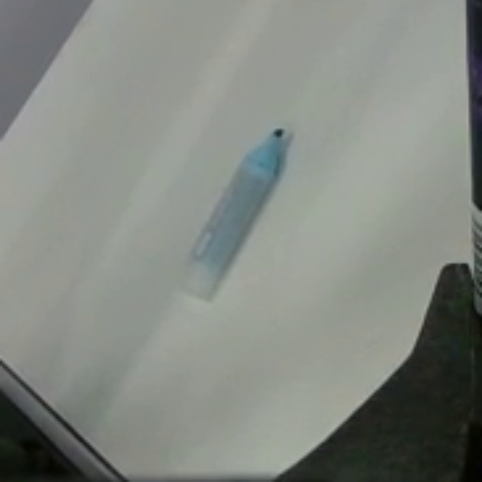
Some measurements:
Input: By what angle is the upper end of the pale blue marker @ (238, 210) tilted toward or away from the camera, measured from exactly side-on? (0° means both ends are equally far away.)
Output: 1° away
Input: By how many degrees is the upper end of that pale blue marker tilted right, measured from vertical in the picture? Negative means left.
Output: 29
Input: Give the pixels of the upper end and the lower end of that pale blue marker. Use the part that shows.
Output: (283, 129) and (192, 294)
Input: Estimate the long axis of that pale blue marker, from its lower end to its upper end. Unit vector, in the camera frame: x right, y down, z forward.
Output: x=0.46, y=-0.89, z=0.00
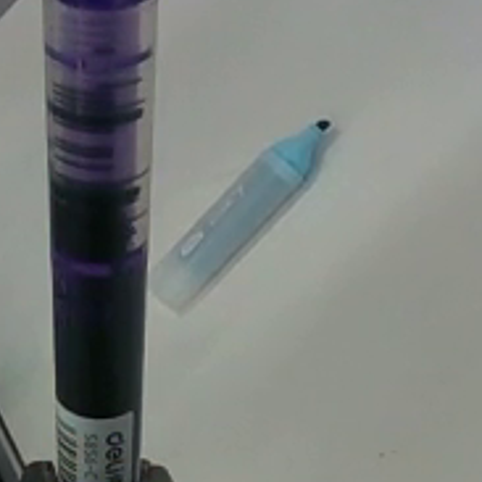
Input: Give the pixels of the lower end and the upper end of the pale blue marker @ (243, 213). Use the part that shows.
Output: (159, 299) and (329, 124)
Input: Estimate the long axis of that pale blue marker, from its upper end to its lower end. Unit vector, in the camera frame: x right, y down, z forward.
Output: x=-0.70, y=0.72, z=0.01
